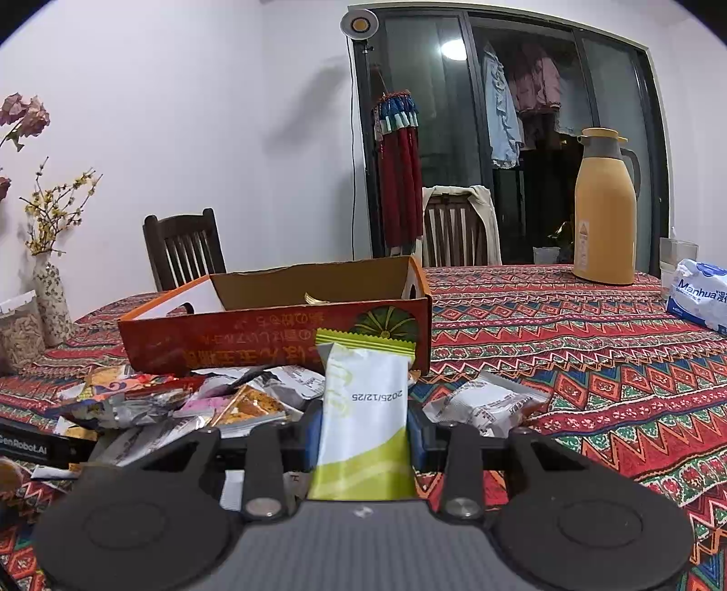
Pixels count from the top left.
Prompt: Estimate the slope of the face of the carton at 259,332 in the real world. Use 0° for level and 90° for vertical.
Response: 87 degrees

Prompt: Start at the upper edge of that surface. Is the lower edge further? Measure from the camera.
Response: yes

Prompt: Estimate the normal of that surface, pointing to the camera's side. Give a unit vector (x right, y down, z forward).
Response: (-0.07, 0.31, -0.95)

